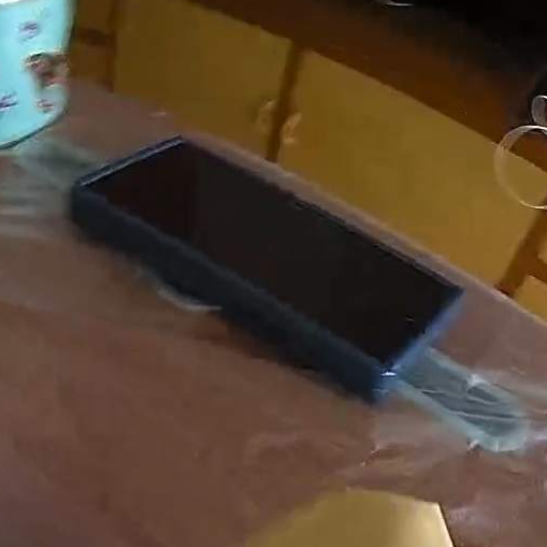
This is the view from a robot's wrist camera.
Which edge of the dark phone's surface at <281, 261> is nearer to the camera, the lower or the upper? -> lower
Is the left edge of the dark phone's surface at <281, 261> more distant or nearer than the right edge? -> nearer
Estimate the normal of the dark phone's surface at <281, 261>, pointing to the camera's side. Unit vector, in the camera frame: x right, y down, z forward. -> (0.14, -0.77, -0.62)
